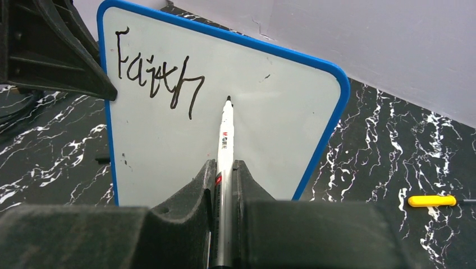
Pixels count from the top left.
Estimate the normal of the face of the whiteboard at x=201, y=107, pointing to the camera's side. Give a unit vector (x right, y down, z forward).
(-0.34, 0.45, -0.82)
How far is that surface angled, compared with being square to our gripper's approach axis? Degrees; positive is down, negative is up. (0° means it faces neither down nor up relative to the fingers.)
-21
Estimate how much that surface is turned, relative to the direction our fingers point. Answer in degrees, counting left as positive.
22
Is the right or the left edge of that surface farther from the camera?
The left edge.
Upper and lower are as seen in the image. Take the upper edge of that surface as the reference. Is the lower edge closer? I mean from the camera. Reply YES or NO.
NO
